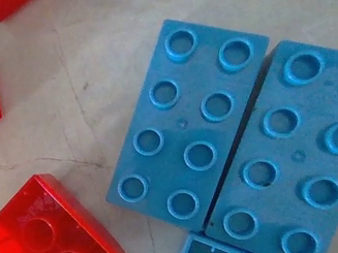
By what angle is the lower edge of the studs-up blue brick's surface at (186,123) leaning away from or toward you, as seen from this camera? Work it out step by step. Normal (right, down, forward): (-0.02, -0.09, -1.00)
Result: toward by 6°
